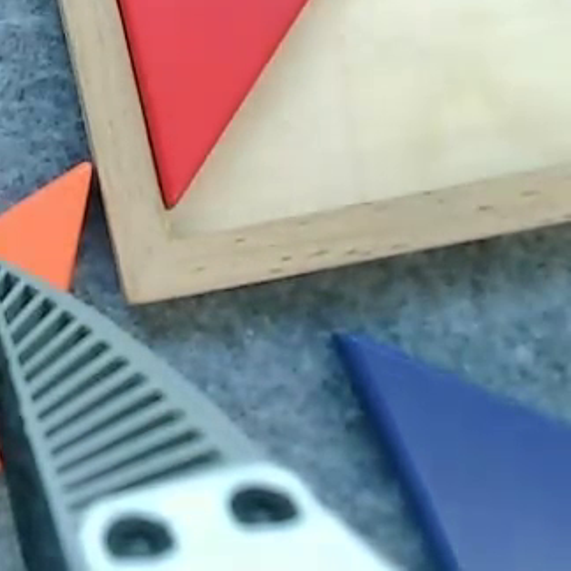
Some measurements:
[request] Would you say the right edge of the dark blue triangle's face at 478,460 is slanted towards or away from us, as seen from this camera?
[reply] Away.
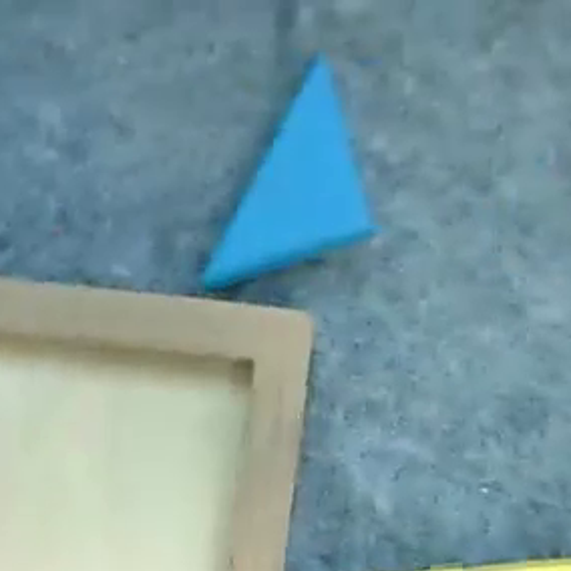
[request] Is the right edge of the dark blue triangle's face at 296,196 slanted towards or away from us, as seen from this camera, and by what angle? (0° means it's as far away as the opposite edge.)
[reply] 6° towards.
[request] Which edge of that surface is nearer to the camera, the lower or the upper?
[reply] Lower.
